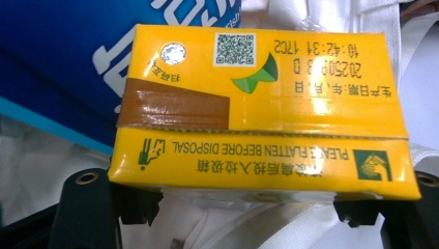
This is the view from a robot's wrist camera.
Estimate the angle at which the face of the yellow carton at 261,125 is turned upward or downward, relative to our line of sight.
16 degrees up

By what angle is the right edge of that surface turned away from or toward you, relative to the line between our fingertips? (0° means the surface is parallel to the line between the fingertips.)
2 degrees toward

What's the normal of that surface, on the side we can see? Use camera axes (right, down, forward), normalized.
(-0.03, -0.27, -0.96)

